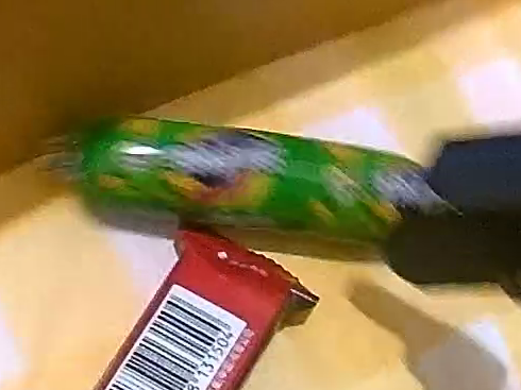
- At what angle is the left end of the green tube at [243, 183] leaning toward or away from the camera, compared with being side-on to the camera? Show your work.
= Ends: left [53, 152]; right [432, 221]
Axis, right to left (right, down, forward): x=-0.97, y=-0.17, z=-0.19
Result: Toward the camera by 10°.
